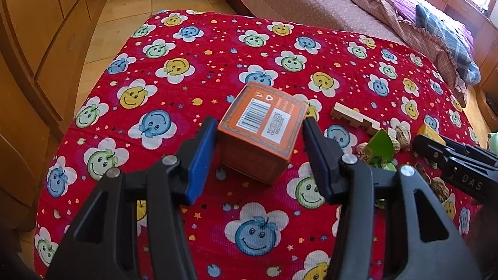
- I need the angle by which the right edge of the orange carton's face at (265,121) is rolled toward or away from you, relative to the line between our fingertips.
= away by 8 deg
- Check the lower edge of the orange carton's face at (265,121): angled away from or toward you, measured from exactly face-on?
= toward
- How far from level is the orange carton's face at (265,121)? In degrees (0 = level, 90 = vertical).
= 3 deg
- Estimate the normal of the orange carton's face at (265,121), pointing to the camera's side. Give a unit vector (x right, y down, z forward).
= [0.09, -0.45, -0.89]
